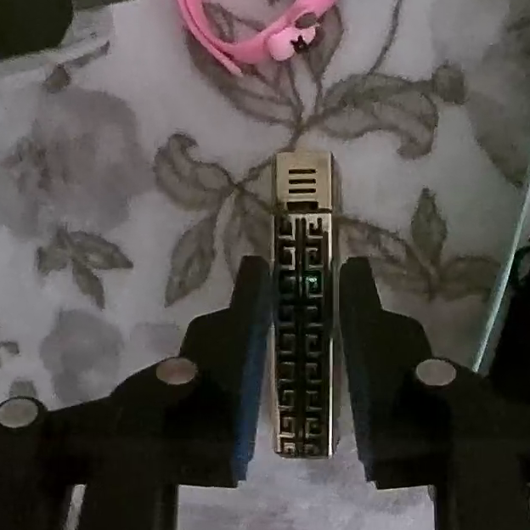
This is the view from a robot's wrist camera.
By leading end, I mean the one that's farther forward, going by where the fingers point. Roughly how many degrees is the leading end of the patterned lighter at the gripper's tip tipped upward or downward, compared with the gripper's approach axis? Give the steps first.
Ends: upper column 305, row 150; lower column 303, row 457
Axis, lower to upper (right, down, forward): x=0.01, y=-1.00, z=-0.03
Fingers: x=0.06, y=-0.49, z=0.87
Result: up by 63°

